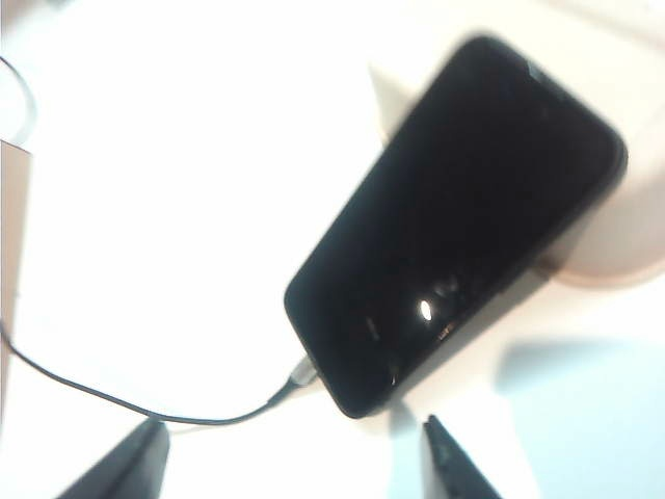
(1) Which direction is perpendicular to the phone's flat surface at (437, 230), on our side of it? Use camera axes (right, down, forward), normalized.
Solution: [-0.64, 0.01, -0.77]
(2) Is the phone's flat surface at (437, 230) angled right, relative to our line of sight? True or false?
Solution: false
